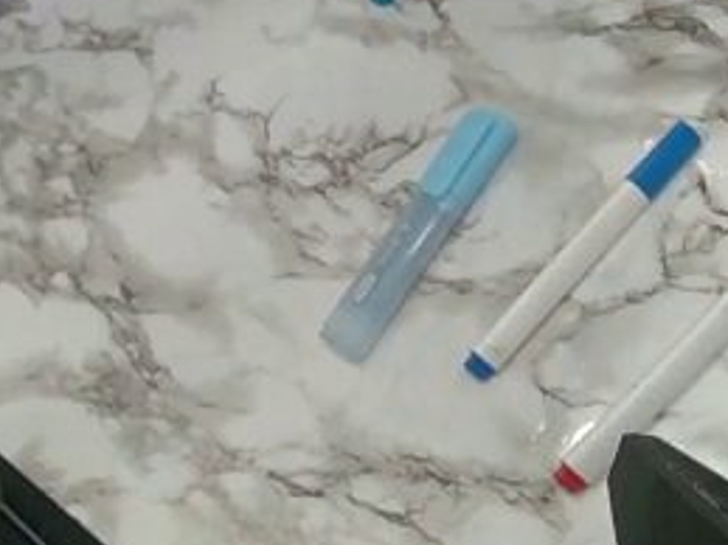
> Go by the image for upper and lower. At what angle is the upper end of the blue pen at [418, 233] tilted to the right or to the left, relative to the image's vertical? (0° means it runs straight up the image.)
34° right.
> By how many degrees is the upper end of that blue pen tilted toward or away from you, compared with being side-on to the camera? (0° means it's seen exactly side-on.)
6° away.
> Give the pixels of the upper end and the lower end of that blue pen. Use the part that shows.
[499, 112] and [339, 352]
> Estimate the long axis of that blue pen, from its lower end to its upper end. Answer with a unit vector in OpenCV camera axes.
x=0.56, y=-0.83, z=0.06
